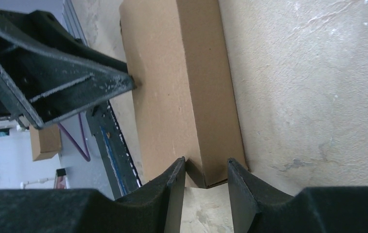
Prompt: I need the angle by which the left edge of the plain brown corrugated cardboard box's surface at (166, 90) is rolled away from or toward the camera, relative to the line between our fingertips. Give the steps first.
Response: Normal (right, down, forward): x=-0.79, y=0.08, z=-0.61
Line between the fingertips: x=0.99, y=0.00, z=-0.12
Result: Away by 46 deg

